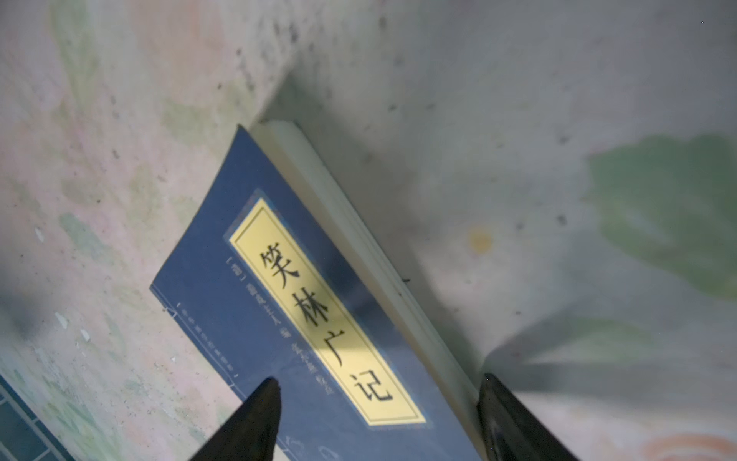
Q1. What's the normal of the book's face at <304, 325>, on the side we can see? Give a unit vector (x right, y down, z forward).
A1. x=-0.40, y=0.32, z=-0.86

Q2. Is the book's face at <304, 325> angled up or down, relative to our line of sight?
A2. Down

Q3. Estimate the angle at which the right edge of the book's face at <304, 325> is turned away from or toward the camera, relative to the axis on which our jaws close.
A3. 23° toward

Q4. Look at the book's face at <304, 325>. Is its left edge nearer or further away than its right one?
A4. Further away

